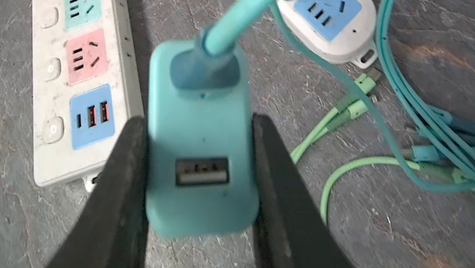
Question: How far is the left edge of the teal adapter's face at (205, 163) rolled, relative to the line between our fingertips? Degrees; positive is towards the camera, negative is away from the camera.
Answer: 1

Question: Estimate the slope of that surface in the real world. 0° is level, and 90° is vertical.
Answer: 19°

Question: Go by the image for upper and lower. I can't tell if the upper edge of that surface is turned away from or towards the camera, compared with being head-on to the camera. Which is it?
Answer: Towards

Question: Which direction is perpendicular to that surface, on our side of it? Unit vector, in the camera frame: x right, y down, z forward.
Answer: (0.12, 0.11, -0.99)

